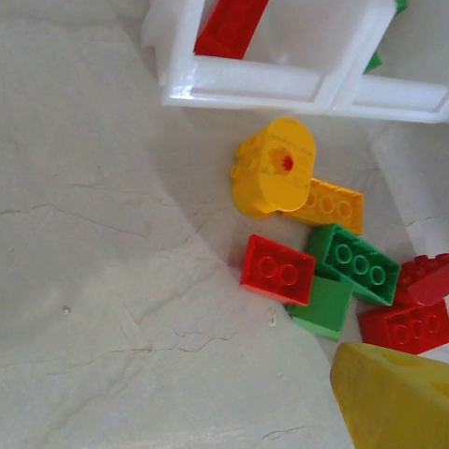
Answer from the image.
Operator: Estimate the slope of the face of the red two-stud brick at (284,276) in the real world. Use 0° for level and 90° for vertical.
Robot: 3 degrees.
